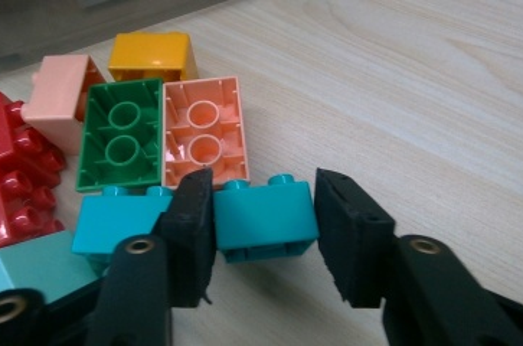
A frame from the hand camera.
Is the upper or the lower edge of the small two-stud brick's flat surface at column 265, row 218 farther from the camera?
upper
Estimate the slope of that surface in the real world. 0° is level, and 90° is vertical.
3 degrees
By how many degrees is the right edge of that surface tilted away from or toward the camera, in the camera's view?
4 degrees away
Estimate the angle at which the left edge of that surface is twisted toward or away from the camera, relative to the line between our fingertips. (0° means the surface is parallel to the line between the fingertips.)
1 degree away
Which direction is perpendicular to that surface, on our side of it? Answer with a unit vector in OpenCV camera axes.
x=0.06, y=-0.35, z=-0.93
